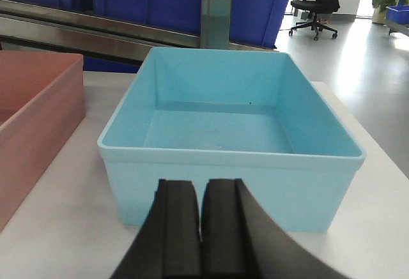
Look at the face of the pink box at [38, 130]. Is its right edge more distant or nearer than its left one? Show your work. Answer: Normal (right, down, forward): x=0.99, y=0.14, z=0.05
Result: More distant
